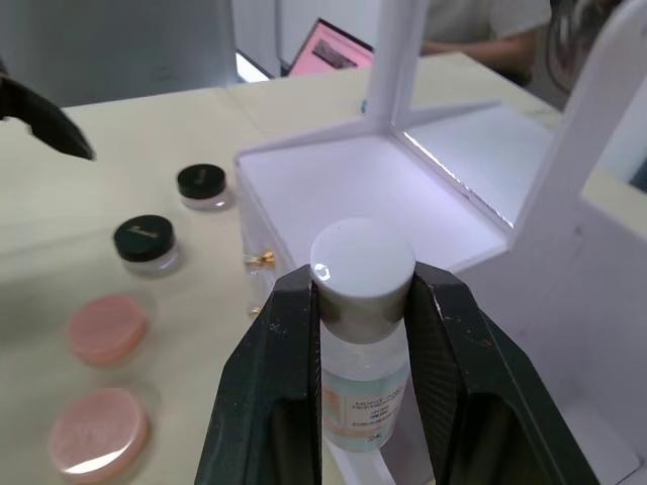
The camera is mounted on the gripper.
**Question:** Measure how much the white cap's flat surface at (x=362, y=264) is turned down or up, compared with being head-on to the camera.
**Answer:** 43 degrees up

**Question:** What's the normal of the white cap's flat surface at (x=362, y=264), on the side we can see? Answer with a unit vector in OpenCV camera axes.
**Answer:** [-0.02, -0.72, -0.70]

